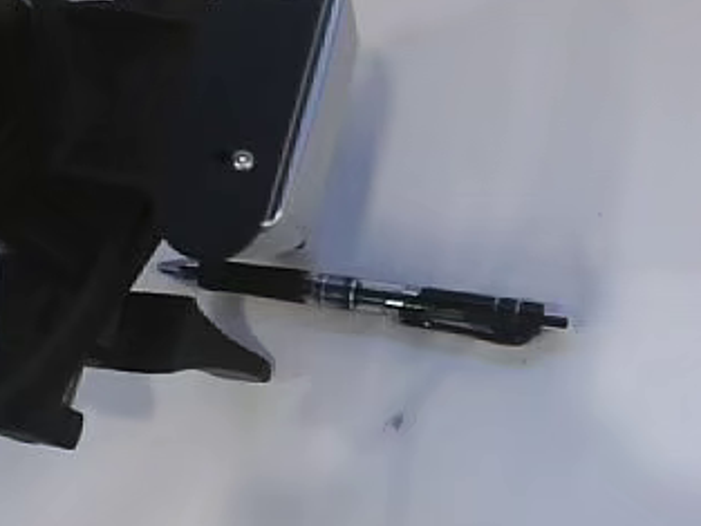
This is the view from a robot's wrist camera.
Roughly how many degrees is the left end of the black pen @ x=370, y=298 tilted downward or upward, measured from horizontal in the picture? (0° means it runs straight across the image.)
9 degrees upward
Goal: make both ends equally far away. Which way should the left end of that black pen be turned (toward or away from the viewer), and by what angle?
turn it 20 degrees toward the viewer
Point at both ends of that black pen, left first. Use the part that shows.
x=160, y=264 and x=567, y=329
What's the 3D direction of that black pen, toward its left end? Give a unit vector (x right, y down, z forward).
x=-0.93, y=-0.13, z=0.34
